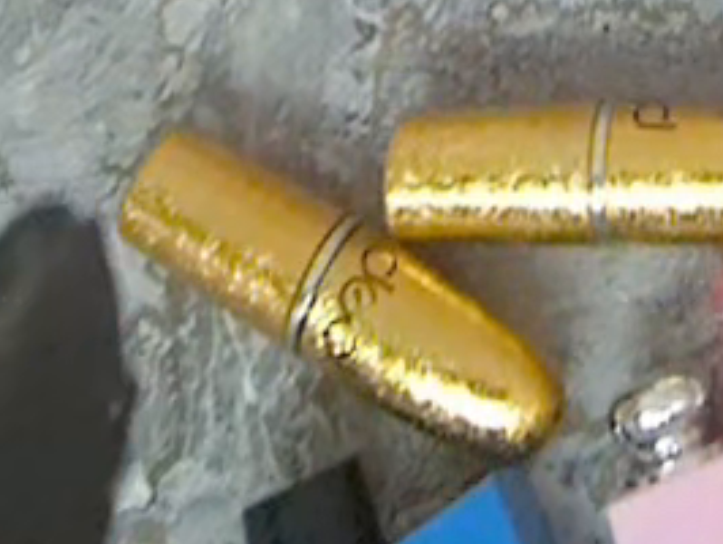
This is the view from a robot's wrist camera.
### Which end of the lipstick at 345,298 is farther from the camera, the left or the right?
left

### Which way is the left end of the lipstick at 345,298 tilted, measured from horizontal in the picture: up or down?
up

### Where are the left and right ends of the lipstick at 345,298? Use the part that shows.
135,171 and 555,427

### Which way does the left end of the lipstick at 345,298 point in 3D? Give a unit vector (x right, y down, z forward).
x=-0.85, y=-0.47, z=0.25

